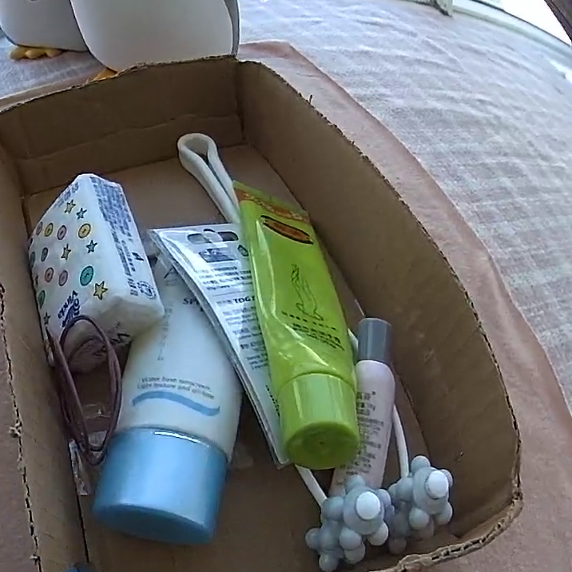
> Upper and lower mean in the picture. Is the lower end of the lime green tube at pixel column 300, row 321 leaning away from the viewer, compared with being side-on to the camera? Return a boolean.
false
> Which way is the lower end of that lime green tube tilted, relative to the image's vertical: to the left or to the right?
to the right
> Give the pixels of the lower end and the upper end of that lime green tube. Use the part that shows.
column 321, row 469 and column 259, row 178
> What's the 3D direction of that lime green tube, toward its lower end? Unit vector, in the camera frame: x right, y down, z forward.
x=0.12, y=0.58, z=-0.81
